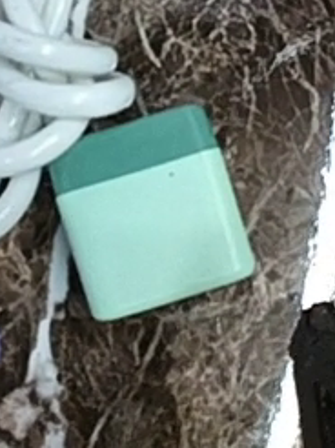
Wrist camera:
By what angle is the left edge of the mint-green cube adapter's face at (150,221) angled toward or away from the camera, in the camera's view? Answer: toward the camera by 3 degrees
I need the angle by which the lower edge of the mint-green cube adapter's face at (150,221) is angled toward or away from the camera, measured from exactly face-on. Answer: toward the camera by 2 degrees
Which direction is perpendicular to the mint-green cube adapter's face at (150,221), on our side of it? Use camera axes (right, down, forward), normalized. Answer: (0.07, -0.03, -1.00)
